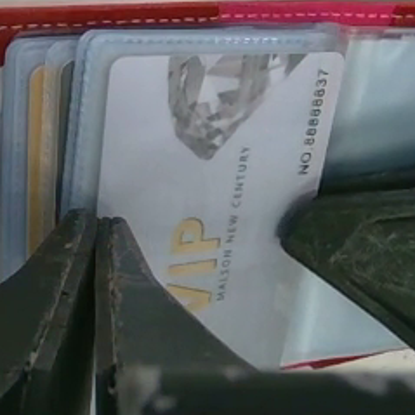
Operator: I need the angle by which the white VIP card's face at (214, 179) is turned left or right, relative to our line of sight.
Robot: 31° right.
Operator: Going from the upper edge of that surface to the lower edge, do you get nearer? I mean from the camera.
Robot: Nope.
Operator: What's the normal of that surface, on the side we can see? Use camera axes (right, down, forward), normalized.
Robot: [0.46, 0.44, -0.77]
